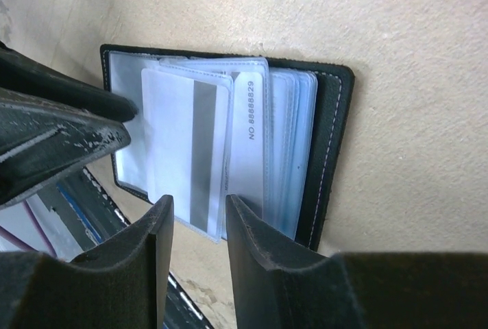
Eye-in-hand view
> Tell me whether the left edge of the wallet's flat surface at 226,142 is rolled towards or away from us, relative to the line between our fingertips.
away from us
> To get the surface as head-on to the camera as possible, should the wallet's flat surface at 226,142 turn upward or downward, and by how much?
turn it 20° upward
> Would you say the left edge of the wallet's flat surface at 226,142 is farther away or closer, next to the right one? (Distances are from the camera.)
farther away
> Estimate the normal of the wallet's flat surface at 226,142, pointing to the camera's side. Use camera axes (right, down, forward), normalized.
[-0.53, 0.33, -0.78]
